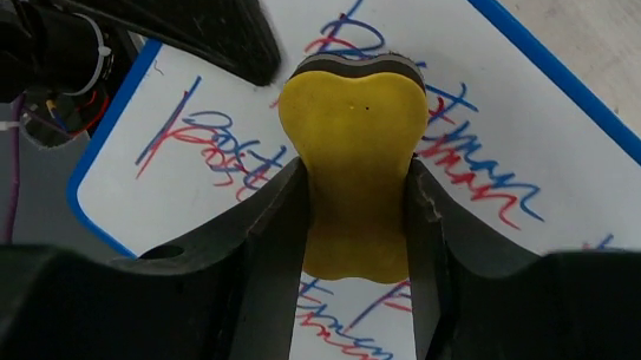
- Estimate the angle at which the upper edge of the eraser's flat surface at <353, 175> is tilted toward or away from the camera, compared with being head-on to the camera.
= Toward by 35°.
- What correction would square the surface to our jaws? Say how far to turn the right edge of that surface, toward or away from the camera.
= 0°.
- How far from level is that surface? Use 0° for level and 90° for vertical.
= 36°.
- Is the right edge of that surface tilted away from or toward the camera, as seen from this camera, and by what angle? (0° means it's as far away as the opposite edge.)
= Toward by 4°.
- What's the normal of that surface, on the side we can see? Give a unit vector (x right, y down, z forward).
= x=-0.11, y=0.59, z=-0.80
